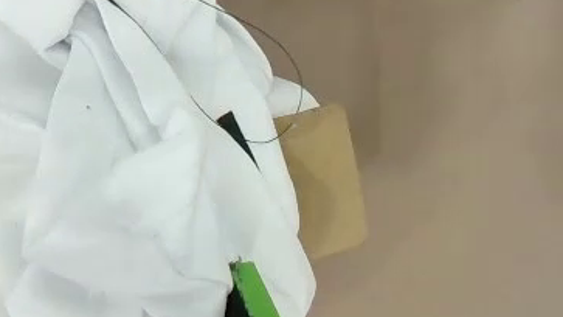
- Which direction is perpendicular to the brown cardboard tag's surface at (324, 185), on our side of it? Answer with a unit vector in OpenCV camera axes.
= [0.22, 0.61, -0.76]
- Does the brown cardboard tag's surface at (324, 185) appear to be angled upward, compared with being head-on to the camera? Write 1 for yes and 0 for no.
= 0
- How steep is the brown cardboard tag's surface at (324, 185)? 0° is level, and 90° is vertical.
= 28 degrees
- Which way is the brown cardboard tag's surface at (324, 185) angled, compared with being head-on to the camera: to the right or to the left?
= to the right
